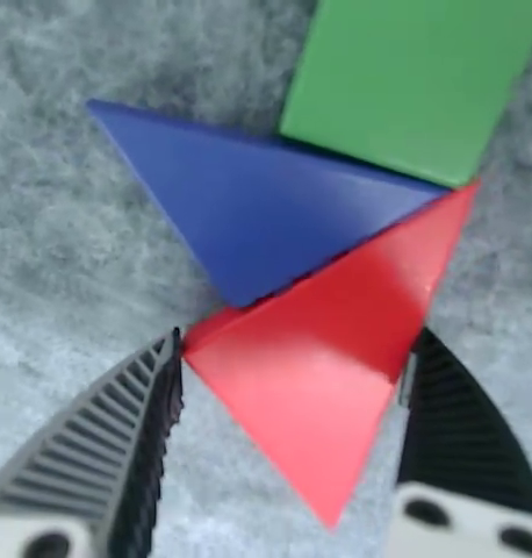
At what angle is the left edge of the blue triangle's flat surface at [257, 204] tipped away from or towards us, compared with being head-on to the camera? 2 degrees towards us.
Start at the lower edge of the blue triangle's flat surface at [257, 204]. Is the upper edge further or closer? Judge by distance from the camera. Closer.
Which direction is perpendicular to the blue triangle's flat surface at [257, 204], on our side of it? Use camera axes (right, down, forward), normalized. (0.05, 0.47, -0.88)
